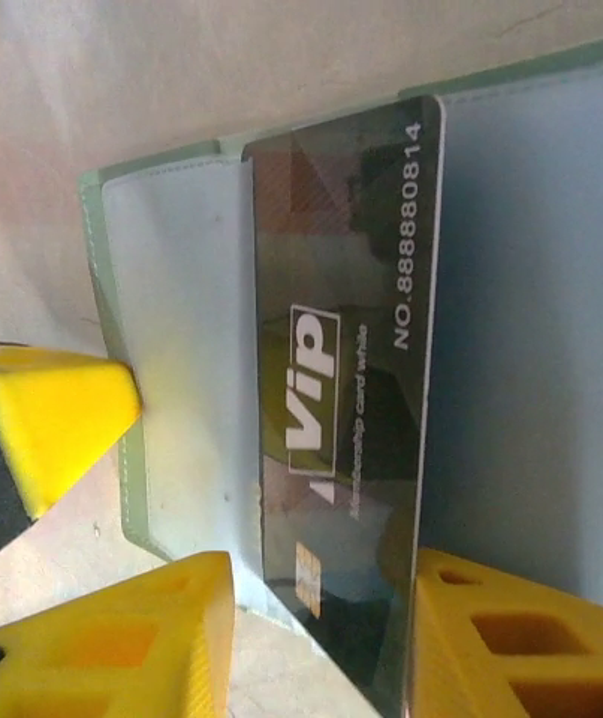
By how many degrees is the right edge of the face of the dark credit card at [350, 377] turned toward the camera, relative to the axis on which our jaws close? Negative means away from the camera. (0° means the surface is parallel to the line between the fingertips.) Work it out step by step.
Normal (right, down, forward): (-0.82, 0.12, -0.56)
Line between the fingertips: (1.00, -0.01, -0.01)
Result: 54
